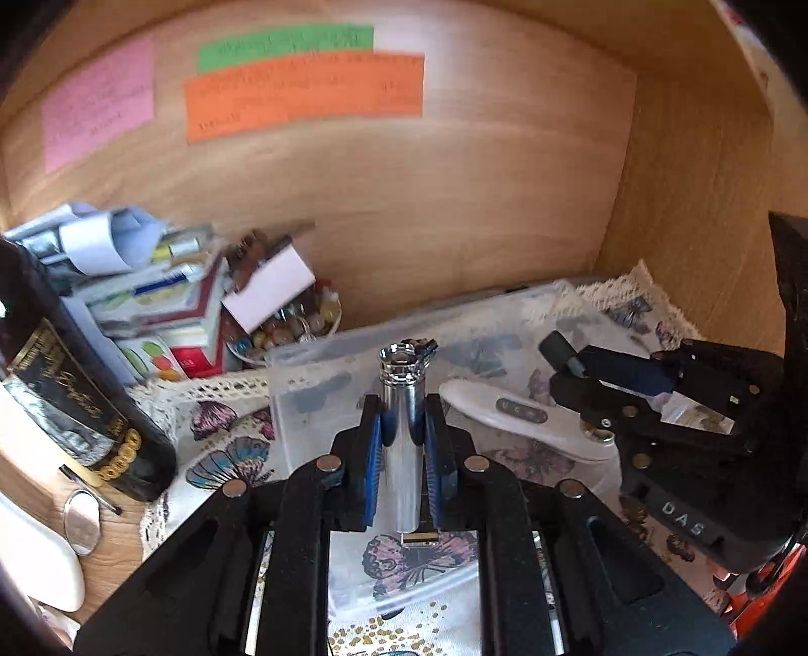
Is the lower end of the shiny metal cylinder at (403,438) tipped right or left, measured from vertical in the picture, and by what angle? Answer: Right by 1 degree.
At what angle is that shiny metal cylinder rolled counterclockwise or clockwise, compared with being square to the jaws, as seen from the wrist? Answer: Counterclockwise by 1 degree.
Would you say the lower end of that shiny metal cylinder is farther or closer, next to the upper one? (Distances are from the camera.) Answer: Farther.
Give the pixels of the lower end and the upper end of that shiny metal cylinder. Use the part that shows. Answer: (406,533) and (401,343)
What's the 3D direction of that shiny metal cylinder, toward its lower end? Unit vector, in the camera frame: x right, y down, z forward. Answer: x=0.02, y=0.95, z=0.31
